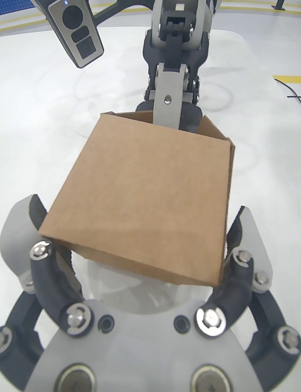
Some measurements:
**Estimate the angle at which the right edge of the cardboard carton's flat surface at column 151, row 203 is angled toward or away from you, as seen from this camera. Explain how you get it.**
Normal (right, down, forward): x=0.06, y=-0.44, z=-0.90
Result: 4° away from me.

